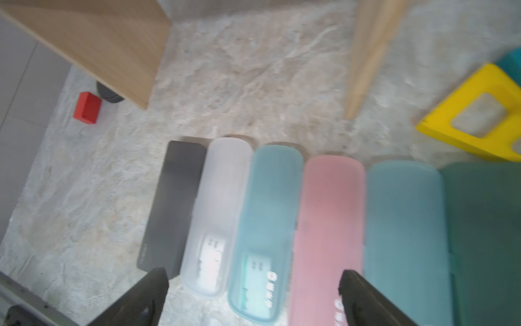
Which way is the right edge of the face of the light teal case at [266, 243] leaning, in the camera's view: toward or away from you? Toward
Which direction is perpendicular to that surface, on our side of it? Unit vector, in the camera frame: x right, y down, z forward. x=-0.20, y=-0.29, z=-0.94
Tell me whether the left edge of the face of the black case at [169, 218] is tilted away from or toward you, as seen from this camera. Away
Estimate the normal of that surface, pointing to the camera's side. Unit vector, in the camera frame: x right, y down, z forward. x=-0.22, y=-0.25, z=-0.94
